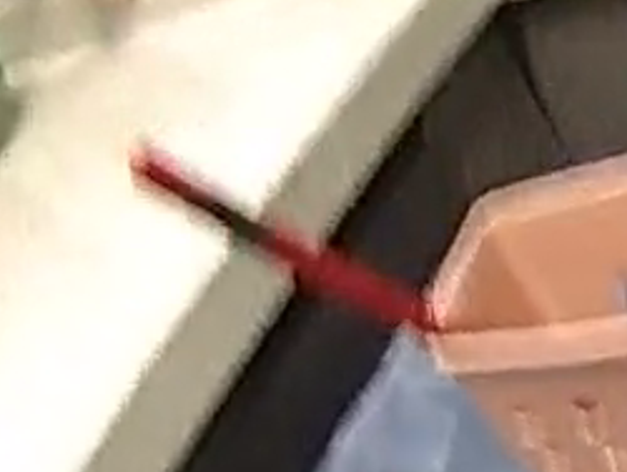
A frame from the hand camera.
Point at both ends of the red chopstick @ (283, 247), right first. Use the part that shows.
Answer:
(438, 331) and (131, 159)
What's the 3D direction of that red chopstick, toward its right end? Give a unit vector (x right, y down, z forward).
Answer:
x=0.82, y=0.43, z=0.37
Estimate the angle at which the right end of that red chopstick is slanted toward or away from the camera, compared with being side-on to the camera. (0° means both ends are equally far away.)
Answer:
Away by 21°
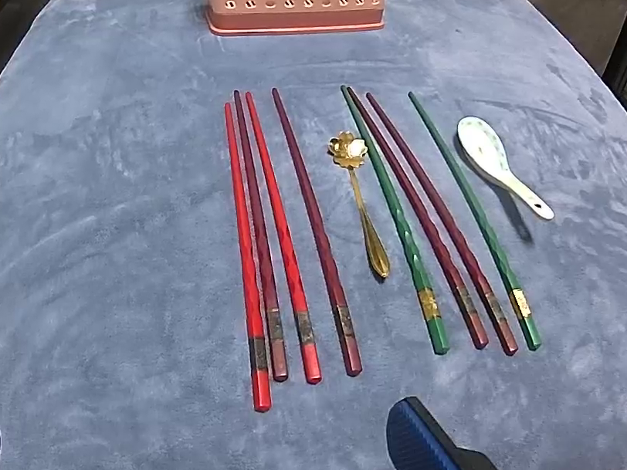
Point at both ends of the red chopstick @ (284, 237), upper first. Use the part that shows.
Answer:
(247, 92) and (315, 383)
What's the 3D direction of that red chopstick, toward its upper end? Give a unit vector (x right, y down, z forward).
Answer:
x=-0.22, y=-0.79, z=0.58
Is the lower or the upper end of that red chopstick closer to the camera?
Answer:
Lower
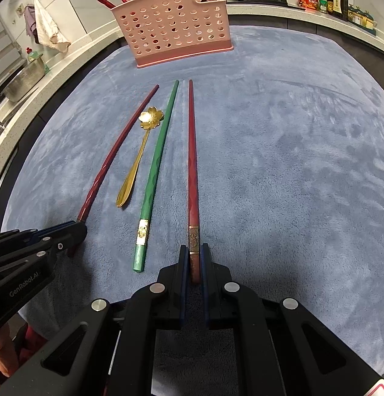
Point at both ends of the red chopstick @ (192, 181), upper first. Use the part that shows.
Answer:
(190, 79) and (194, 284)
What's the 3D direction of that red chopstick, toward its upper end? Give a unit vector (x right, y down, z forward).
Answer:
x=-0.02, y=-0.89, z=0.46
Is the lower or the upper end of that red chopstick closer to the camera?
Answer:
Lower
